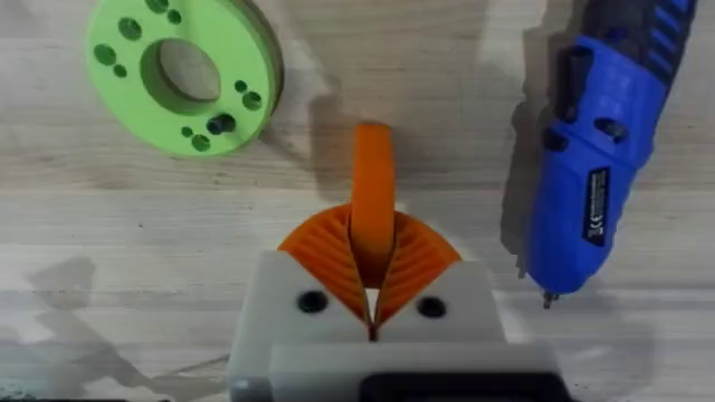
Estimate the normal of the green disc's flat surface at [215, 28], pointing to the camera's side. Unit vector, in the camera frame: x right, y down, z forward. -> x=-0.01, y=0.57, z=-0.82
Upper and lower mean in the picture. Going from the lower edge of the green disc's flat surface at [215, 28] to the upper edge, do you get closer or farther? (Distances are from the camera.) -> Closer.
